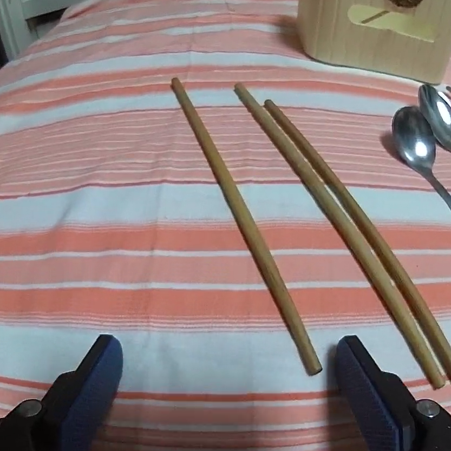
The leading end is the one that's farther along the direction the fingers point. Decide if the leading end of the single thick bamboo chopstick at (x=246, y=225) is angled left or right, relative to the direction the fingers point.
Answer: left
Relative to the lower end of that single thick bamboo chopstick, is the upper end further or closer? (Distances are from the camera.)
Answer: further
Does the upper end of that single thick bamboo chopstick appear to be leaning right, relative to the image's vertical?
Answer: no
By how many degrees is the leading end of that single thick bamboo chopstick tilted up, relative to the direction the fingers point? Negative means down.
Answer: 38
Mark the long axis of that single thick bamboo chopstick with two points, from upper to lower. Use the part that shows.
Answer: (x=172, y=78) and (x=316, y=373)
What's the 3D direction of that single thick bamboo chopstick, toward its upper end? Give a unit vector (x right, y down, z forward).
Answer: [-0.31, -0.72, 0.63]
